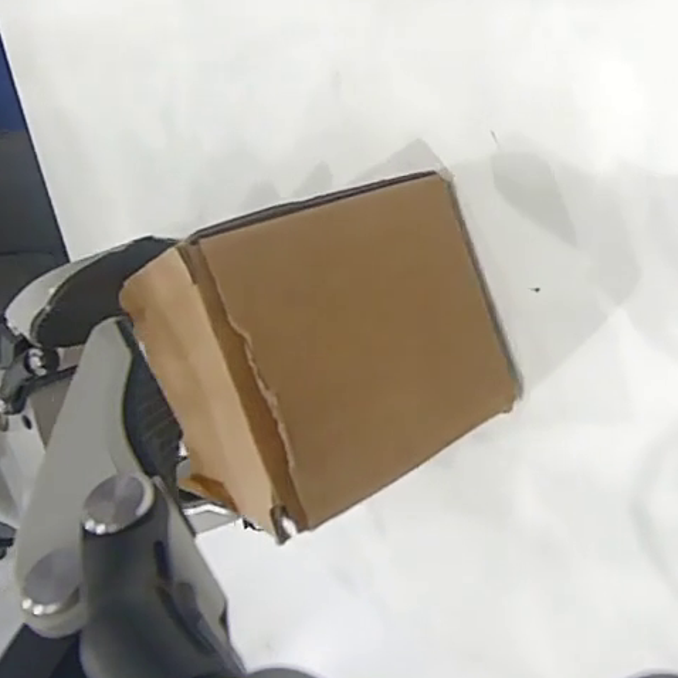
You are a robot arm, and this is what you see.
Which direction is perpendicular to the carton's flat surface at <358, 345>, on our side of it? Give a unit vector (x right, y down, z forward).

(0.43, 0.07, -0.90)

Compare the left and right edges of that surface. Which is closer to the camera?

The left edge

